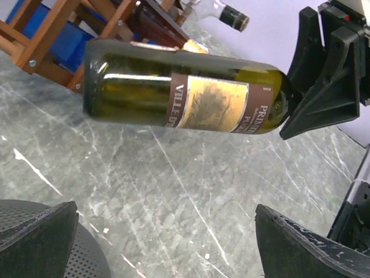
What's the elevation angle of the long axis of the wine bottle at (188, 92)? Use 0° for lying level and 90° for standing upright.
4 deg.

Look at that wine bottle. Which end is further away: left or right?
Right.

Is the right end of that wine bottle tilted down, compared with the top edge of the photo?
Yes.

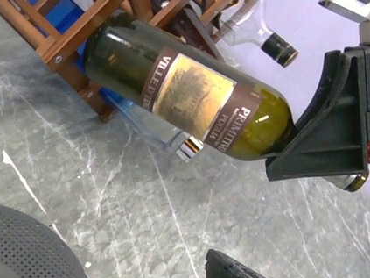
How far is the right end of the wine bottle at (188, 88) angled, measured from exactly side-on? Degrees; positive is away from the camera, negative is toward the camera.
-7

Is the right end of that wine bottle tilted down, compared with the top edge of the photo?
Yes.

